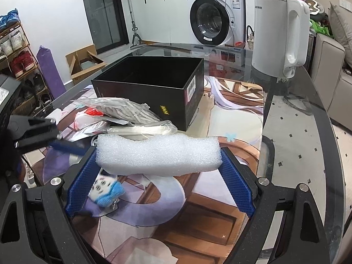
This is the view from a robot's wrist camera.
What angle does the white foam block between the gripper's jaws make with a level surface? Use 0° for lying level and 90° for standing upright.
4 degrees
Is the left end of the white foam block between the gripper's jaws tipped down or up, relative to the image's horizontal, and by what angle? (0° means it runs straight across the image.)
down by 1 degree
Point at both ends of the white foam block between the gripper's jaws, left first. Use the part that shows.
(96, 155) and (220, 152)
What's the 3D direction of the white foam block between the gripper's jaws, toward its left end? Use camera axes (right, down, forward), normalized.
[-1.00, 0.04, -0.04]
